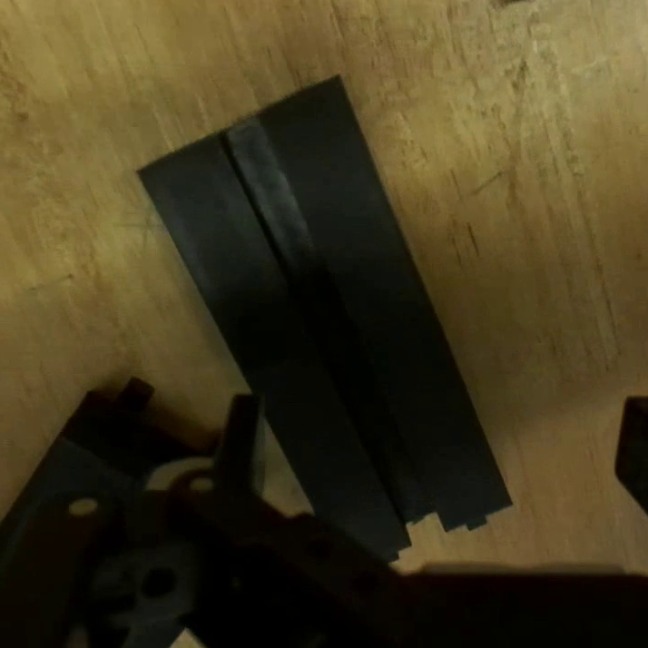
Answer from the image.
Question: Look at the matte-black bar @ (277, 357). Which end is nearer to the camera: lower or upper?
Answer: the upper end

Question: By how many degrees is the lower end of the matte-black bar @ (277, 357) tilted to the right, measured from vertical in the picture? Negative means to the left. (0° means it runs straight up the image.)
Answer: 27

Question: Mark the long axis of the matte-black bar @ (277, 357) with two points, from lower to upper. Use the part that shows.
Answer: (383, 563) and (172, 153)

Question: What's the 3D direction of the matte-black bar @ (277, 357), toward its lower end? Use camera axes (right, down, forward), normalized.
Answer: [0.41, 0.86, 0.30]

